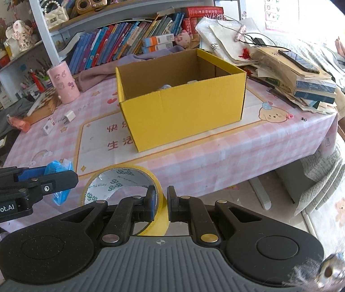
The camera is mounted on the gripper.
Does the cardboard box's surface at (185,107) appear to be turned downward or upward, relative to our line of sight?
down
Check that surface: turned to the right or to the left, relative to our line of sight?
right
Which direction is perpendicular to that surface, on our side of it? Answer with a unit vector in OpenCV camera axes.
[0.31, 0.68, -0.67]
